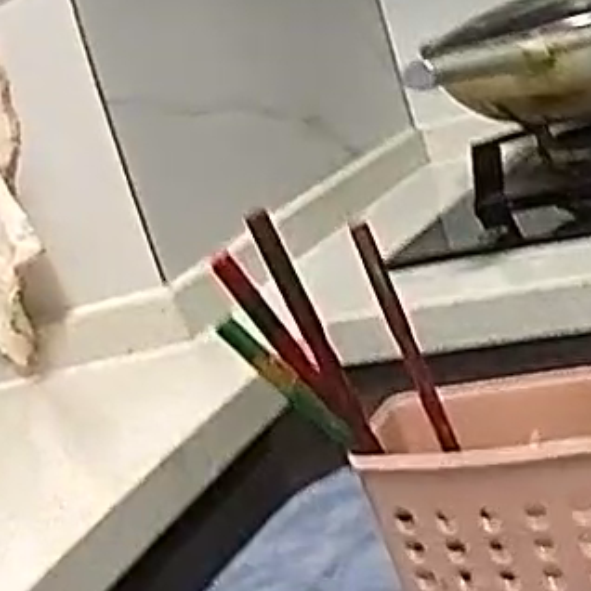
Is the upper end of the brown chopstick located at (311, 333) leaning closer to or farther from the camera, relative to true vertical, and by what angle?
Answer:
farther by 2 degrees
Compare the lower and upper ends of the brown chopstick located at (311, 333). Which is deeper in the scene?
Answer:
lower
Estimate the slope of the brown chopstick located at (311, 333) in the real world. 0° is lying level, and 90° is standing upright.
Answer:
84 degrees
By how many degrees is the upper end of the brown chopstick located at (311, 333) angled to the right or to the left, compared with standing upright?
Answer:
left by 6 degrees
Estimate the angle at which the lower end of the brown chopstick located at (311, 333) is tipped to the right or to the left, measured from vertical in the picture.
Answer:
right by 25 degrees
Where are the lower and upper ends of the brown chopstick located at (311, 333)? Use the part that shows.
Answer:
(369, 455) and (255, 210)
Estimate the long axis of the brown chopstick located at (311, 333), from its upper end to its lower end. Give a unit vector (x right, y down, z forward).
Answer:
[0.42, 0.88, 0.21]
